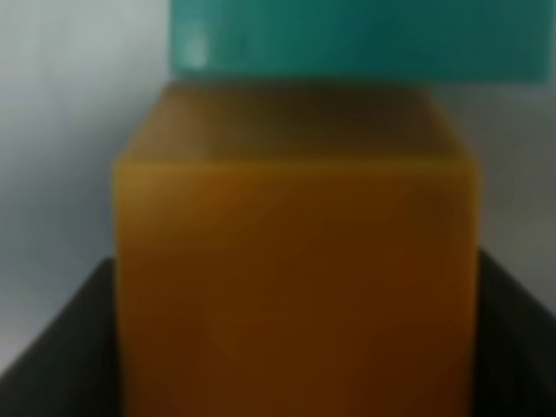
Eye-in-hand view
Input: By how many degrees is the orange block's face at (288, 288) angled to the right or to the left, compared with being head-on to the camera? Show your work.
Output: Normal (right, down, forward): (0.04, 0.35, -0.94)
Result: 3 degrees right
